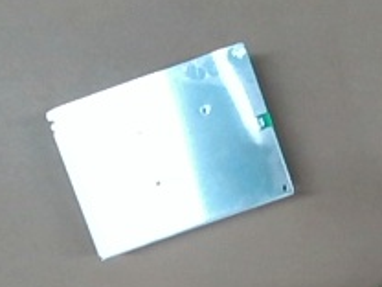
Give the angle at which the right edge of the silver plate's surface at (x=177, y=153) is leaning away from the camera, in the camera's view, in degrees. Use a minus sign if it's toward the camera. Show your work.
Normal (right, down, forward): x=-0.07, y=0.00, z=-1.00
Result: -5
